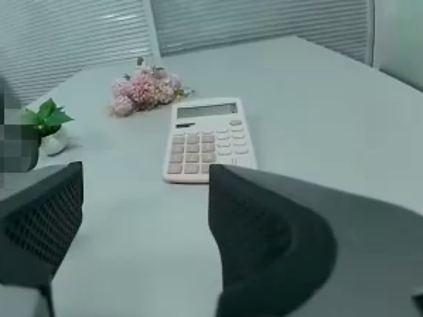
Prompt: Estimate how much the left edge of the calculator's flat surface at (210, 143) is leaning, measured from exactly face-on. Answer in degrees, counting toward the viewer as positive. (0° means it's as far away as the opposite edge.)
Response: -6

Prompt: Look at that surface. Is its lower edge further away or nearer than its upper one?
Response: Nearer

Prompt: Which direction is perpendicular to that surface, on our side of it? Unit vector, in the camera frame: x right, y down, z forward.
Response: x=-0.06, y=-0.64, z=-0.77

